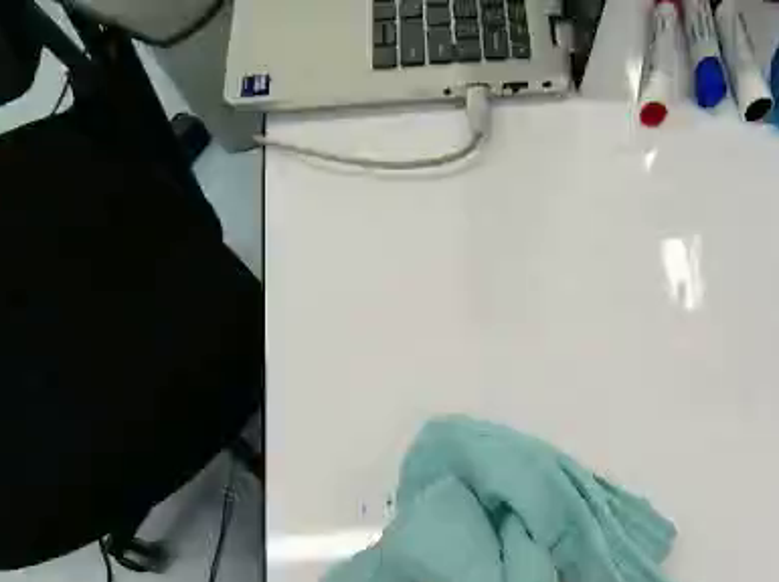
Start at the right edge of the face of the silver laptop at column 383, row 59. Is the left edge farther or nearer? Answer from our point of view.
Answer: farther
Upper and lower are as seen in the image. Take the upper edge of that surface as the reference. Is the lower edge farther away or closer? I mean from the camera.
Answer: closer
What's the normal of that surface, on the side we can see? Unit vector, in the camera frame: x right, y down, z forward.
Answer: x=-0.18, y=-0.57, z=-0.80
